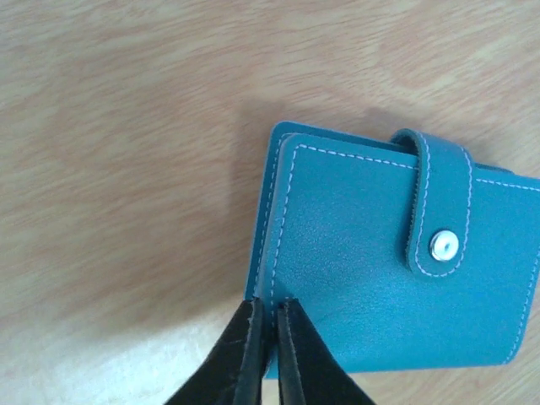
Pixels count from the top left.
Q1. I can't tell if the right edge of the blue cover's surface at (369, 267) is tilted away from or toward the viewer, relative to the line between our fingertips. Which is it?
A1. Away

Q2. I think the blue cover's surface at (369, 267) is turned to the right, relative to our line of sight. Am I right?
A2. Yes

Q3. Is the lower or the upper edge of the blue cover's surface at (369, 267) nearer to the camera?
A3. Upper

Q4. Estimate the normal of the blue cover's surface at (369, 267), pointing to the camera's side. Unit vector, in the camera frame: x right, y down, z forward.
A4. (0.25, 0.18, -0.95)

